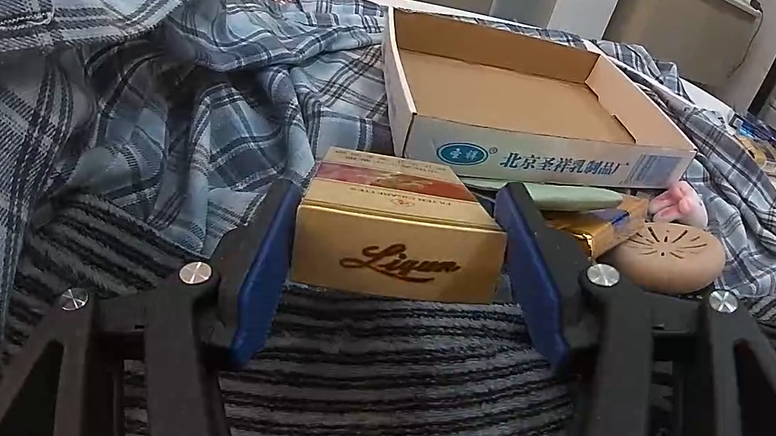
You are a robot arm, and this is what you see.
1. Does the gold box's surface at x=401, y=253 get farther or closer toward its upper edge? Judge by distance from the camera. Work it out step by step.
Normal (right, down, forward): x=-0.01, y=0.38, z=-0.92
Result: closer
